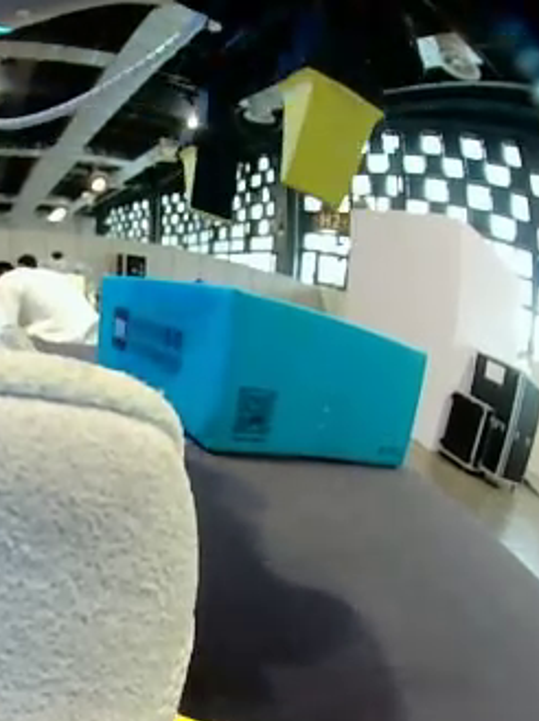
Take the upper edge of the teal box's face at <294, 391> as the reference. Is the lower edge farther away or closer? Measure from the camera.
farther away
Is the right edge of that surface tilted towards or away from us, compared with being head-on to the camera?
away
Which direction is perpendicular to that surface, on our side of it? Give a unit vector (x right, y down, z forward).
(0.59, 0.21, -0.78)
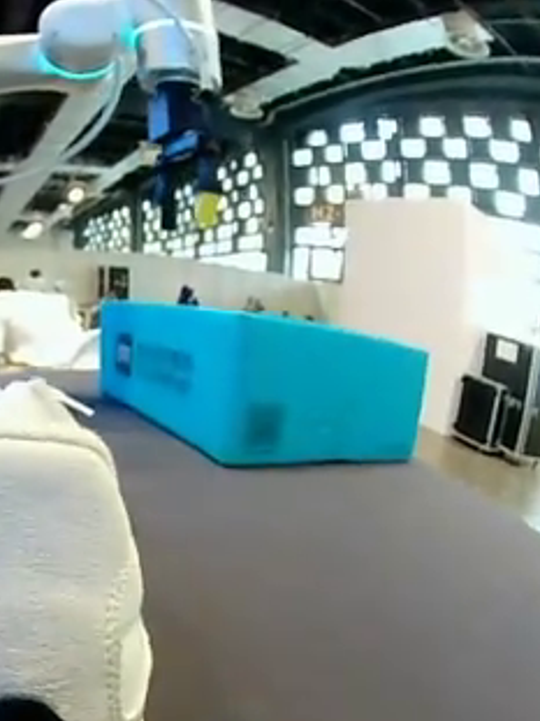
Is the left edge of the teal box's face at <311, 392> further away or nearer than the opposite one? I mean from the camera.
nearer
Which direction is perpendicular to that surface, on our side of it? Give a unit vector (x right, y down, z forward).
(0.61, 0.16, -0.77)
